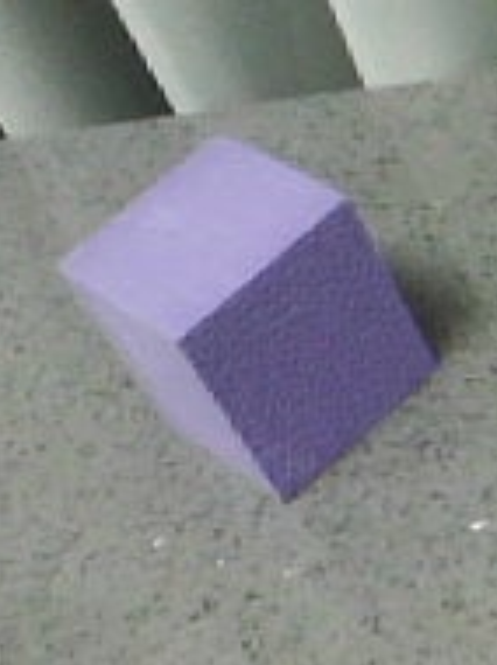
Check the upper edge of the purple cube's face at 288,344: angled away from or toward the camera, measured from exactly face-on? toward the camera
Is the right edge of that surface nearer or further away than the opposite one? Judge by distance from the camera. further away
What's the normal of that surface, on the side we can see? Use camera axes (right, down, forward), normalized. (0.53, 0.29, -0.79)
